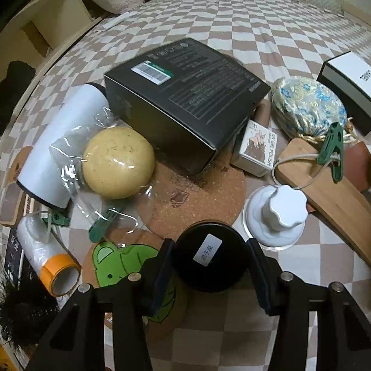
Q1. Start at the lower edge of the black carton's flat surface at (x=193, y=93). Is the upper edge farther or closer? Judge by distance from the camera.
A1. farther

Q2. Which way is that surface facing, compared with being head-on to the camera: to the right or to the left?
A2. right

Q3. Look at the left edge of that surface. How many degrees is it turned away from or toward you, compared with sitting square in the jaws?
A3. 16° toward

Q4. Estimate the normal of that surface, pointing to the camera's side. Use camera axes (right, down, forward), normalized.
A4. x=0.17, y=-0.29, z=-0.94

